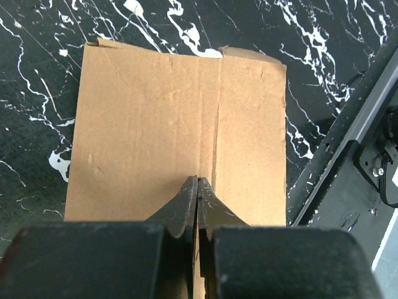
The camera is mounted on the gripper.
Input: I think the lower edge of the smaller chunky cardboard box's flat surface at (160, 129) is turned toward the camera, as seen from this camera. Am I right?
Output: yes
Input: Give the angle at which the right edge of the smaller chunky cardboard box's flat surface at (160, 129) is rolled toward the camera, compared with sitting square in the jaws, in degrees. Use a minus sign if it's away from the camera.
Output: -5
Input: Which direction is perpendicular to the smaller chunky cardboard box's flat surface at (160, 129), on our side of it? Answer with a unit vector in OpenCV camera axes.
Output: [0.10, -0.11, -0.99]
